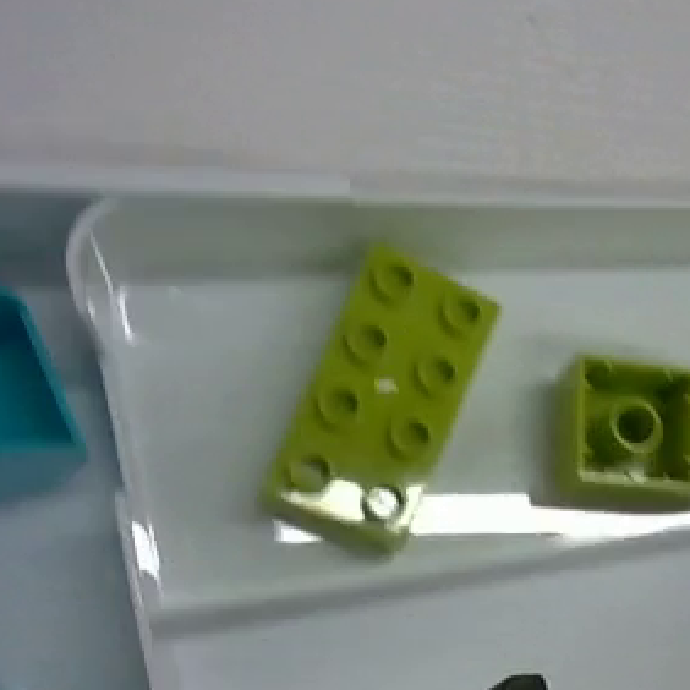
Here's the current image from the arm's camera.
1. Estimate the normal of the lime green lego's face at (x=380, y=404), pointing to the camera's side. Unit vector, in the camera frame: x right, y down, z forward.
x=0.05, y=-0.29, z=-0.95
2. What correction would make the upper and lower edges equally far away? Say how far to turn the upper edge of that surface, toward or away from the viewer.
Turn it 14° toward the viewer.
